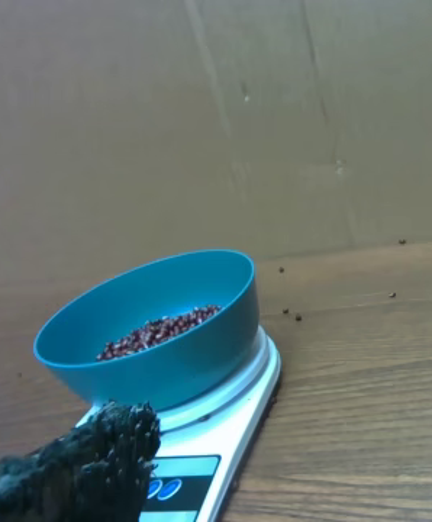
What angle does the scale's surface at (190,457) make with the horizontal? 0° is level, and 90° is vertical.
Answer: 5 degrees.
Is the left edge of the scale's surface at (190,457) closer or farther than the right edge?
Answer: Farther.
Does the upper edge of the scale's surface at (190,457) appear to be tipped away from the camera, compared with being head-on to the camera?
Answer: Yep.
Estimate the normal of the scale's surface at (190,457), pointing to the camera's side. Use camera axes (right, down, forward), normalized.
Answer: x=-0.31, y=-0.85, z=-0.42
